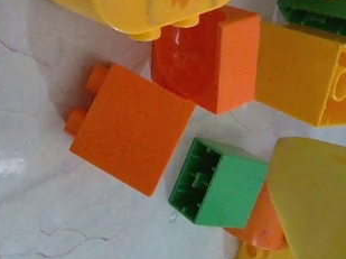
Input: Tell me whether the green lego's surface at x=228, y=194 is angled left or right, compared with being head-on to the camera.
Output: right
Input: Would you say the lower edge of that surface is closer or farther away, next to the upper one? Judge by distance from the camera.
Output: farther away
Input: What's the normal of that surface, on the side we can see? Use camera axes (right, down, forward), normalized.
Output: (0.69, 0.40, -0.60)
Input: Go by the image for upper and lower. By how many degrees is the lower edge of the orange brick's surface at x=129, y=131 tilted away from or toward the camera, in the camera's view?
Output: away from the camera by 7 deg
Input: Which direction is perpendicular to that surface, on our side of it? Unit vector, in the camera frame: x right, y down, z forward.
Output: (0.08, 0.12, -0.99)
